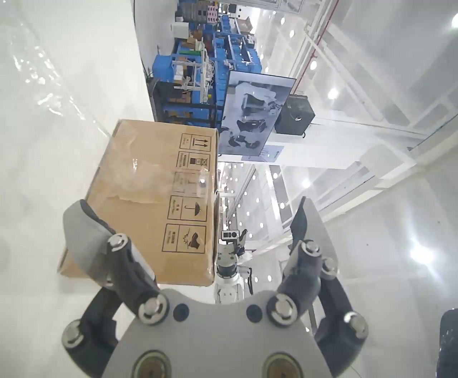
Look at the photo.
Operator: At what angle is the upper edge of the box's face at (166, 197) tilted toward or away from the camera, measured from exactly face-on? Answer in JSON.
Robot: {"direction": "away", "degrees": 27}
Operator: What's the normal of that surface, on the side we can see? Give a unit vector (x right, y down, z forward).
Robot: (0.20, -0.49, -0.85)
